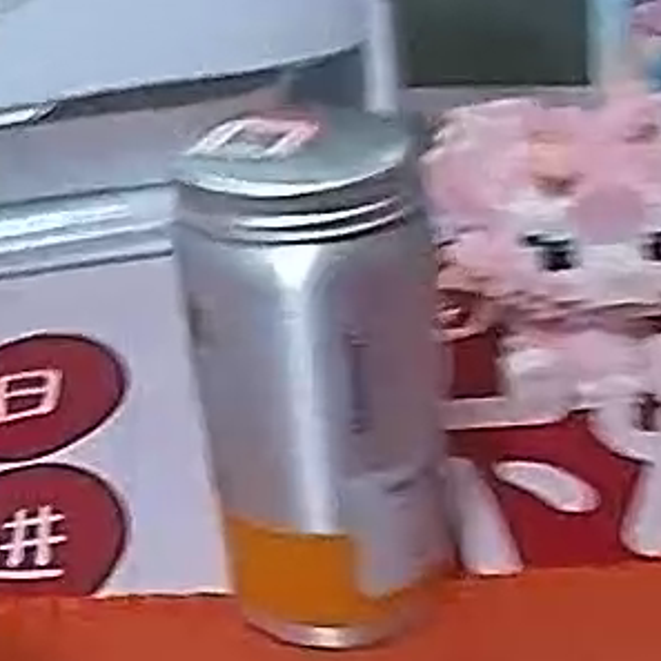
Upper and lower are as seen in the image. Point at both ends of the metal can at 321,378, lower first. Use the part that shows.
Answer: 343,648 and 291,112
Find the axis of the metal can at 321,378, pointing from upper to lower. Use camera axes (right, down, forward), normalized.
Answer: (0.07, 0.90, 0.42)
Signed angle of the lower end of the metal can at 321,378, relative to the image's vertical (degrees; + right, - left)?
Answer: 6
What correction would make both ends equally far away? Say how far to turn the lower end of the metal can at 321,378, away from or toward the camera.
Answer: Turn it 28 degrees toward the camera
